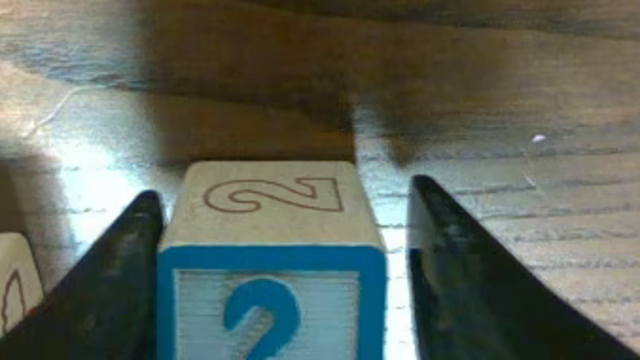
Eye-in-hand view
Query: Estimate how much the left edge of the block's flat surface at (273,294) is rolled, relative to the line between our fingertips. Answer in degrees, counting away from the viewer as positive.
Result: 0
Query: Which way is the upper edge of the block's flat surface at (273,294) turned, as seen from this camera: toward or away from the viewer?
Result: toward the viewer
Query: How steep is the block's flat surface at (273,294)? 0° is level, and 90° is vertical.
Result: 3°
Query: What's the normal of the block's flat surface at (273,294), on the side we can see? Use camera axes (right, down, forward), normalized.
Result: (0.06, 0.41, -0.91)
